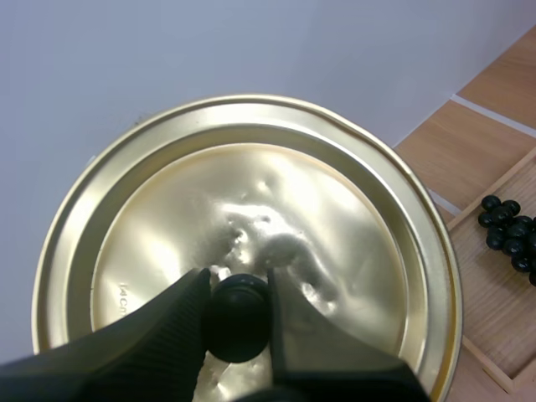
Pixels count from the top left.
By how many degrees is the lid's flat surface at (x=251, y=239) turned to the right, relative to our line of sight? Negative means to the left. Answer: -6
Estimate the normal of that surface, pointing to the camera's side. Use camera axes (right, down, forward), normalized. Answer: x=-0.05, y=-0.11, z=-0.99
